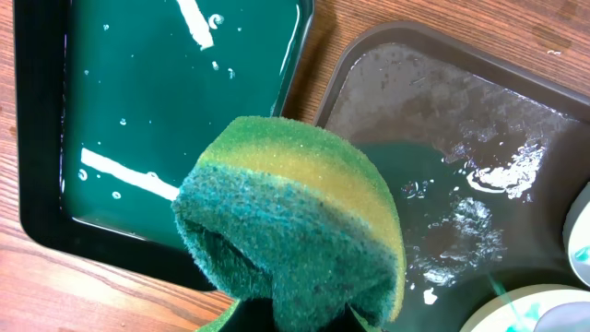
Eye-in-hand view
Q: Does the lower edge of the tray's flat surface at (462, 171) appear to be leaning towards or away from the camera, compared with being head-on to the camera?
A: Away.
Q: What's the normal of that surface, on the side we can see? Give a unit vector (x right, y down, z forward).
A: (-0.04, 0.36, -0.93)
